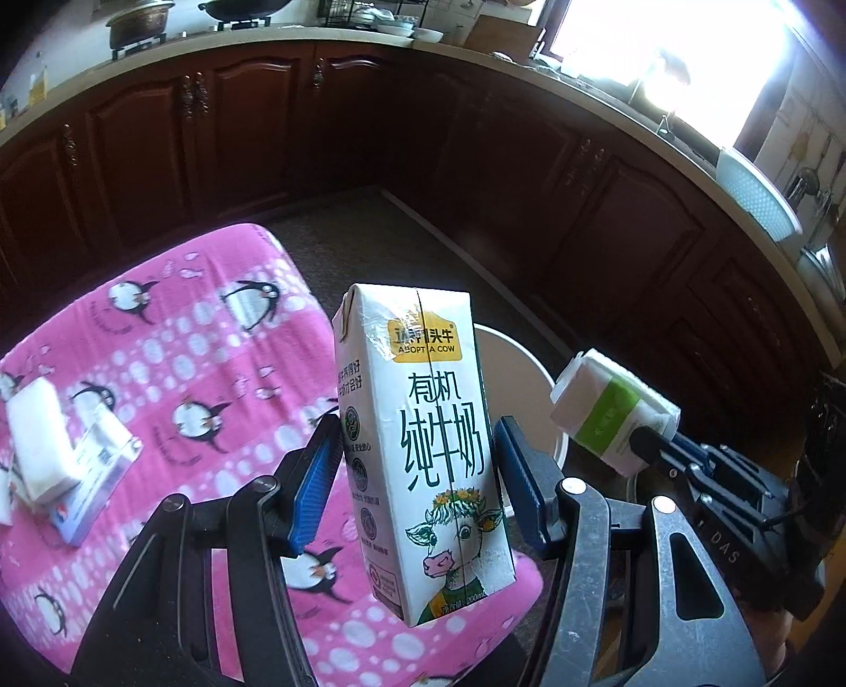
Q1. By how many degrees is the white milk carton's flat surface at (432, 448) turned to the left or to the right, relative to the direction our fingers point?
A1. right by 26 degrees

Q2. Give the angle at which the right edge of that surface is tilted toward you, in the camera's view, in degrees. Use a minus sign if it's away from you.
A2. -25

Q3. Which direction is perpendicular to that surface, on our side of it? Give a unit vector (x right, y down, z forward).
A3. [0.40, -0.29, -0.87]

